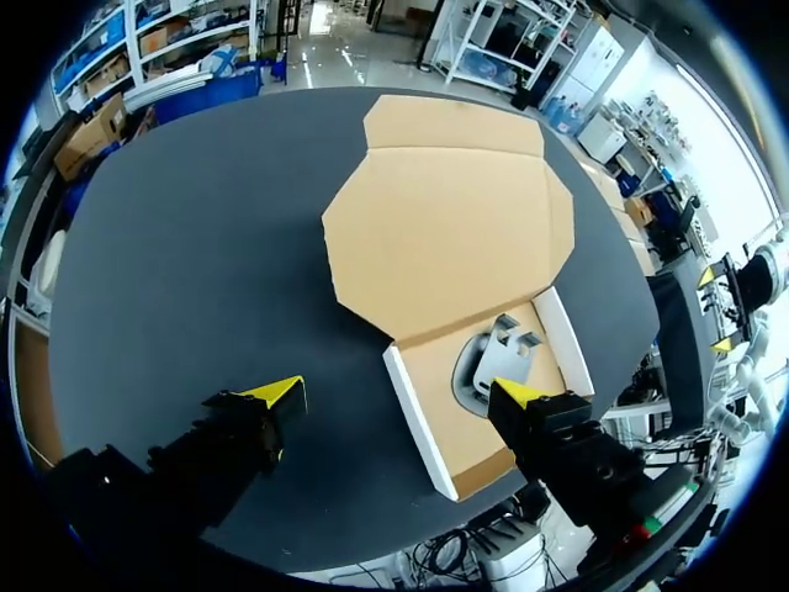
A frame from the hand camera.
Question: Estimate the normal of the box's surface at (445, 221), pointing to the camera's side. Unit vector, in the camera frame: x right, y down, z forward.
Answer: (0.38, 0.26, -0.89)

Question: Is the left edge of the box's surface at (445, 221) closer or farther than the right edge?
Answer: closer

